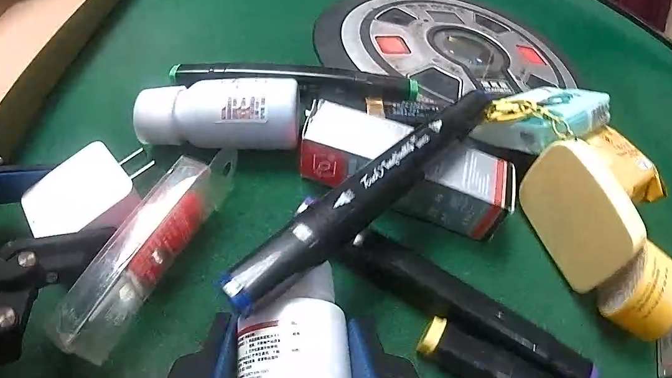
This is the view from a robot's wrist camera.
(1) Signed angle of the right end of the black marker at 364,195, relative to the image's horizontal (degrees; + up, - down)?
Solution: 39
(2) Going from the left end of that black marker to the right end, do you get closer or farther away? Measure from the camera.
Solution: Farther away
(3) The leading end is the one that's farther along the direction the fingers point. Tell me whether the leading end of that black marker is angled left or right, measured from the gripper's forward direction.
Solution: Right
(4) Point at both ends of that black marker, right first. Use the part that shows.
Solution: 496,86 and 229,301
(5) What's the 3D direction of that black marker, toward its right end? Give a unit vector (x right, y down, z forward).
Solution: x=0.70, y=-0.53, z=0.48
